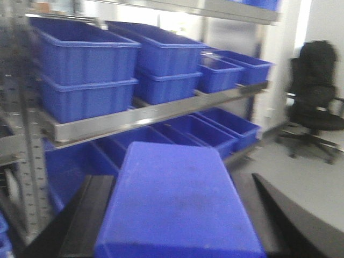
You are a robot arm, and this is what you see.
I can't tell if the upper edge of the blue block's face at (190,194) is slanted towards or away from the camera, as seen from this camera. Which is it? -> Away from the camera
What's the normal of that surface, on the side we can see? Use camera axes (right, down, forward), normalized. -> (0.05, -0.92, -0.39)
